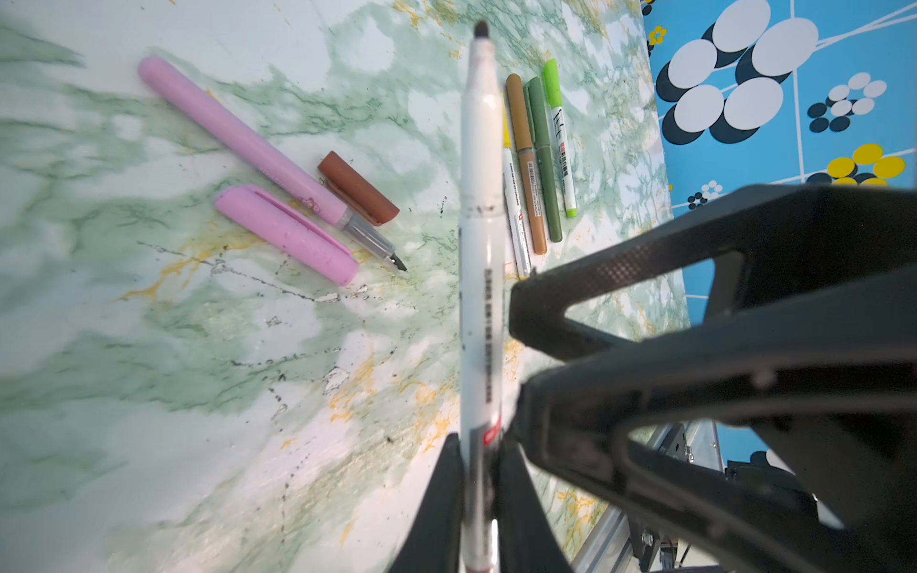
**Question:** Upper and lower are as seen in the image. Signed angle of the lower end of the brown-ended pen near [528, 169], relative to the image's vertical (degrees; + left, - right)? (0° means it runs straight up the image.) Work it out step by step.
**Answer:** Ends: lower [543, 254]; upper [512, 74]
Result: -10

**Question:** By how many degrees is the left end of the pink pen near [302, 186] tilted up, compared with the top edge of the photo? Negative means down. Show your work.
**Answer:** Ends: left [141, 62]; right [407, 266]
Result: 37

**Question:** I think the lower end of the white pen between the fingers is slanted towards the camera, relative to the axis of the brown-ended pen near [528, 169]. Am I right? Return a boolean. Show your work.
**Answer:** Ends: lower [475, 572]; upper [487, 21]
Axis, upper to lower (right, down, forward): x=0.00, y=0.94, z=0.33
Other ends: lower [543, 254]; upper [512, 74]
Other axis, upper to lower: x=0.19, y=0.98, z=0.09
Result: False

